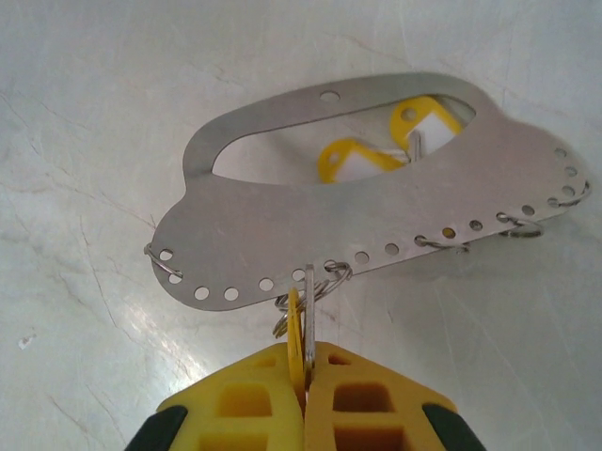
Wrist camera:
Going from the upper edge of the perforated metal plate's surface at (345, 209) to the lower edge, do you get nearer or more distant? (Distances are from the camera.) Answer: nearer
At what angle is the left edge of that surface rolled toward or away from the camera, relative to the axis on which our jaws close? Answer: away from the camera by 6 degrees
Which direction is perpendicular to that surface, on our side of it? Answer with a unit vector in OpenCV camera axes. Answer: (-0.11, -0.39, -0.92)
